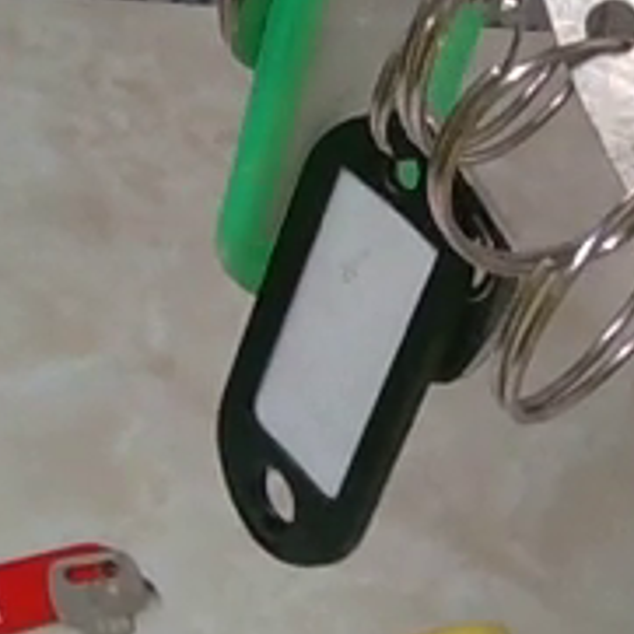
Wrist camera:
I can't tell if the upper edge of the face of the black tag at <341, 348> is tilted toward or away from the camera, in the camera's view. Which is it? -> Toward.
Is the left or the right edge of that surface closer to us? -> Right.
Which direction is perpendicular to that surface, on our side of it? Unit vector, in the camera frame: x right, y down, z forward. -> [-0.74, 0.24, -0.63]
